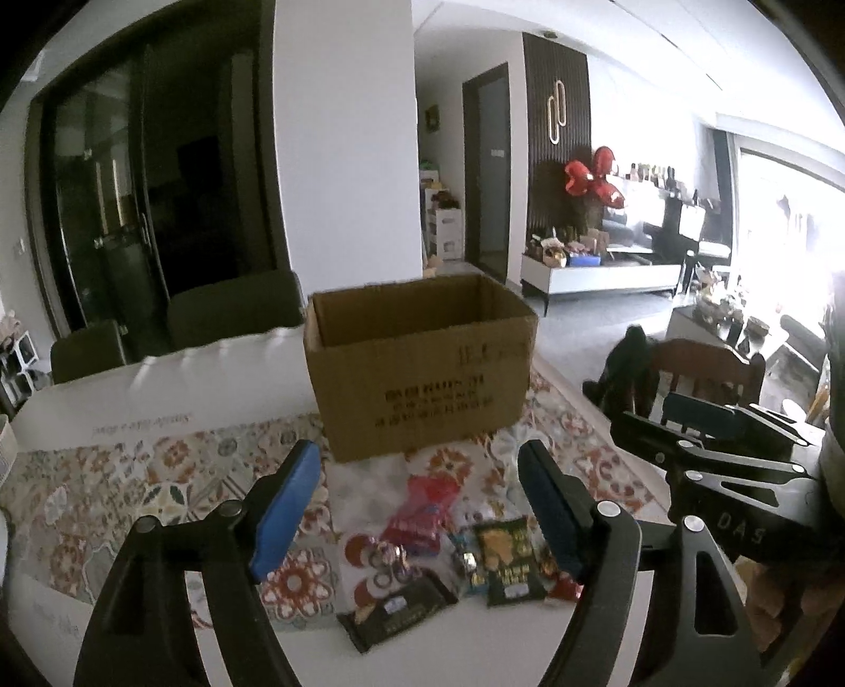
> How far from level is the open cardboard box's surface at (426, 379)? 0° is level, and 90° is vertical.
88 degrees
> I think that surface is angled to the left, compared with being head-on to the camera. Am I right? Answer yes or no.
No
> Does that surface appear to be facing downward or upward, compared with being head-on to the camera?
Down
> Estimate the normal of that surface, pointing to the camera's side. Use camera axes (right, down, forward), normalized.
x=0.24, y=0.50, z=-0.83
